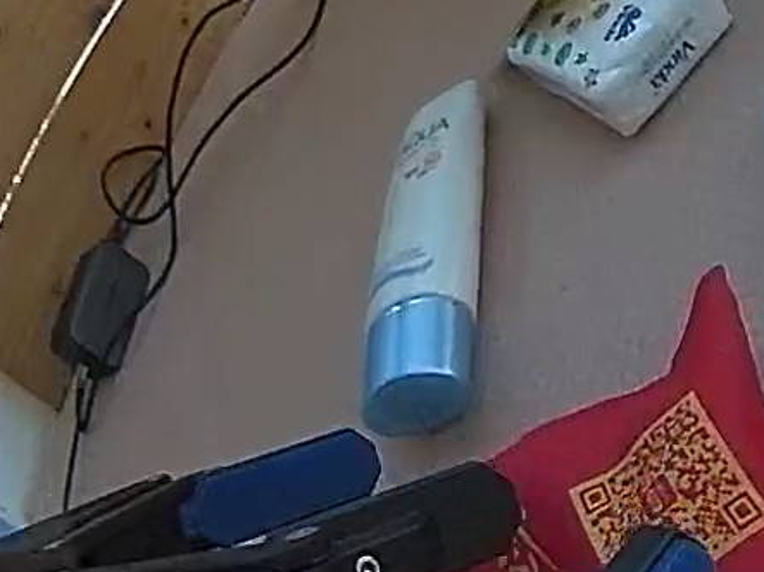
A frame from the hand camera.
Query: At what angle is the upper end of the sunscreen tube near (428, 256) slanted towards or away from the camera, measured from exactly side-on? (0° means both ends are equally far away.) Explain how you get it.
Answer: Ends: upper (447, 75); lower (422, 438)
Axis, lower to upper (right, down, forward): [0.08, -0.76, 0.64]
Result: away by 43°
